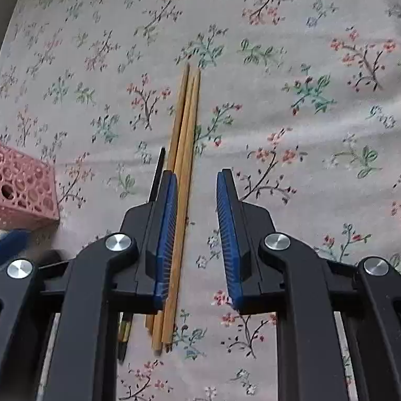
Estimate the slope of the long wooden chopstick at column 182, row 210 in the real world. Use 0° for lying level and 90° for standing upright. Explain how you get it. Ends: upper column 197, row 69; lower column 167, row 348
Axis, lower to upper (right, down, forward): x=0.10, y=-0.99, z=0.09
Up: x=-0.44, y=-0.12, z=-0.89
Result: 0°
